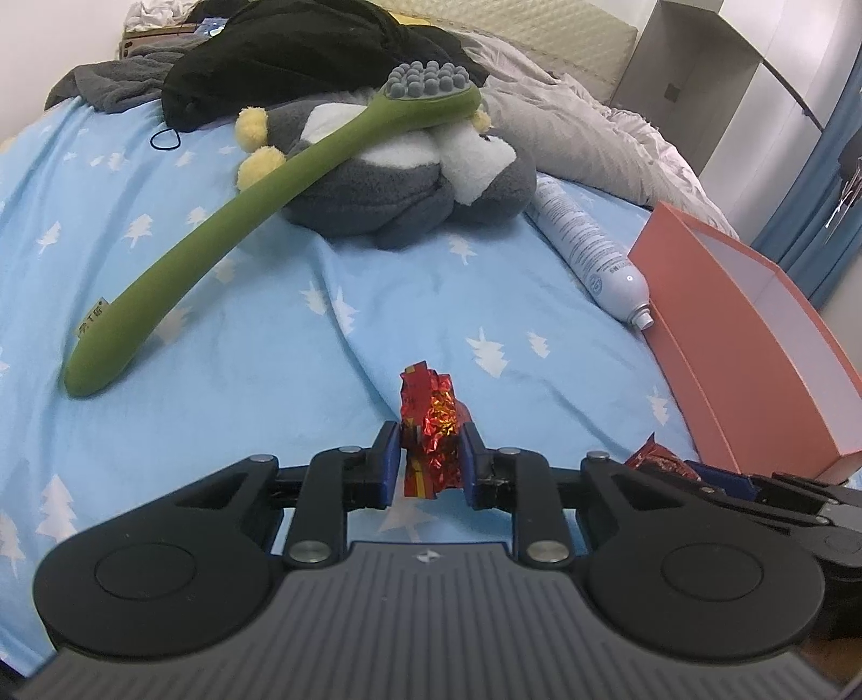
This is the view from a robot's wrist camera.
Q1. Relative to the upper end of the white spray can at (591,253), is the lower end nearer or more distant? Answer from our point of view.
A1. nearer

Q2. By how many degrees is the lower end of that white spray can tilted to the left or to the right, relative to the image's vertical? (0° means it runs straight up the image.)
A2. right by 38°

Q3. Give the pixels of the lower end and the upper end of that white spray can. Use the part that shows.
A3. (647,328) and (531,183)

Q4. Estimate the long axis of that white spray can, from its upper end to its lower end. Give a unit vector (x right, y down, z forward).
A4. (0.34, 0.80, -0.50)

